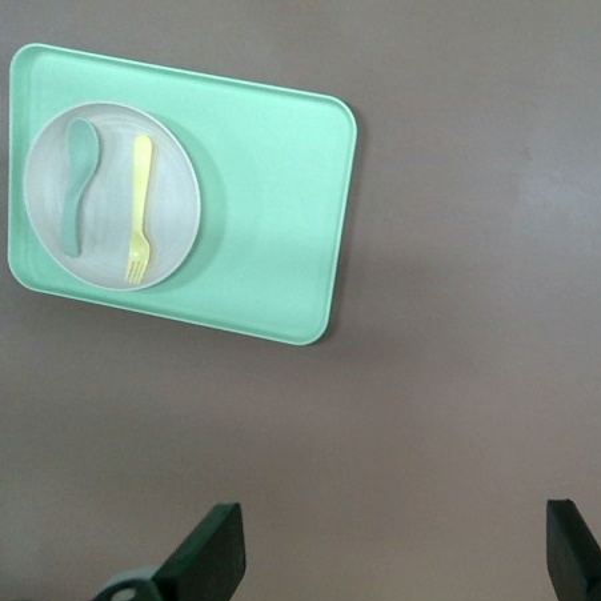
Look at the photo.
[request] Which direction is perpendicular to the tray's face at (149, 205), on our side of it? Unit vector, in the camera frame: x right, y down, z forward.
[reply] x=-0.31, y=0.13, z=-0.94
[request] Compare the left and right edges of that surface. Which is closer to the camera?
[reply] the right edge
